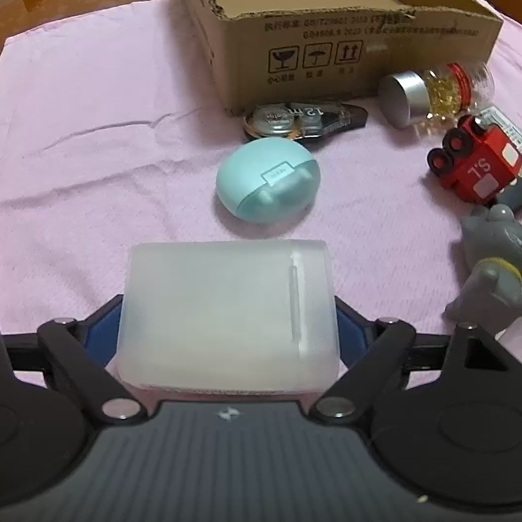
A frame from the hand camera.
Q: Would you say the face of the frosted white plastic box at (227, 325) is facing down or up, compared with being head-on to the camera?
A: up
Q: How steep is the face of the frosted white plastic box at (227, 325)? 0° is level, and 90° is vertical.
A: 3°
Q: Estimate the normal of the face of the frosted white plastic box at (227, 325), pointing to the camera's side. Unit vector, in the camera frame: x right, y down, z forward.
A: [0.00, -0.46, -0.89]
